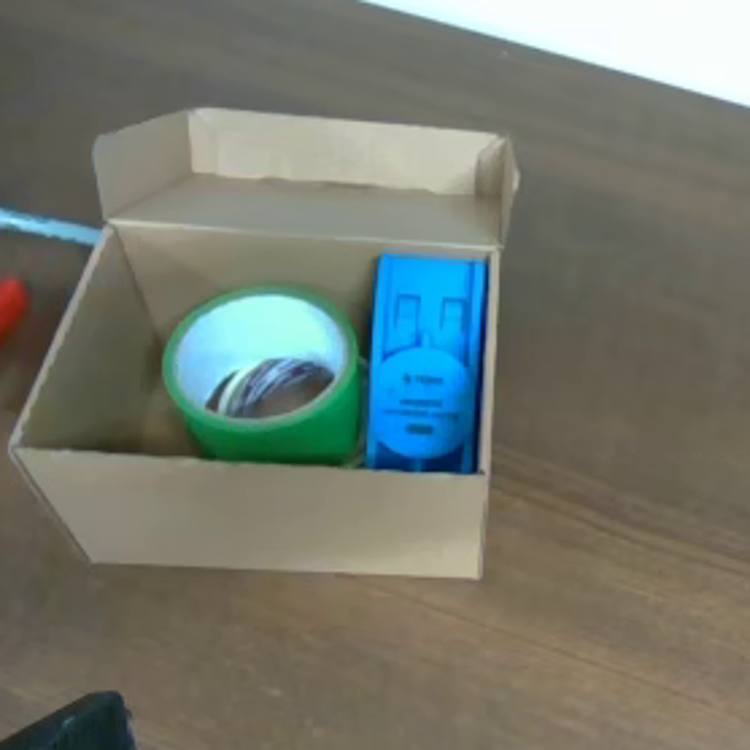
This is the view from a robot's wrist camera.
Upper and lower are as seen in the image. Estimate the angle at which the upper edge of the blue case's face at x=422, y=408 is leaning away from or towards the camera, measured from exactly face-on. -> away from the camera by 2°
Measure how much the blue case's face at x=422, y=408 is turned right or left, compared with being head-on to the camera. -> left by 2°
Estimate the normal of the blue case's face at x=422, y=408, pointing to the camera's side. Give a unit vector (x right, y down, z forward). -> (-0.08, -0.07, -0.99)
